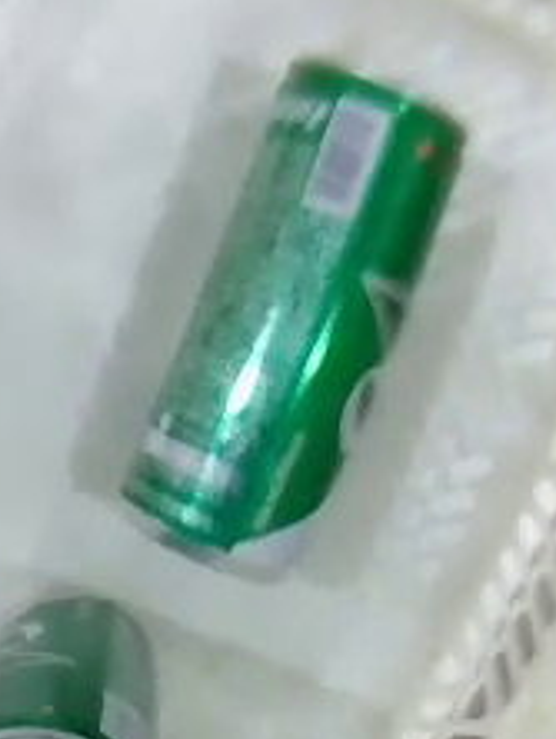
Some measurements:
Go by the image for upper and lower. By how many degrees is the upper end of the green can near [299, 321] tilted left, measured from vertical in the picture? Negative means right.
-22
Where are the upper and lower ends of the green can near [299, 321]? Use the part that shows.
[389, 86] and [203, 553]
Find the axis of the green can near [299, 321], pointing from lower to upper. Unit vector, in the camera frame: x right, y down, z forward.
(0.39, -0.92, -0.03)
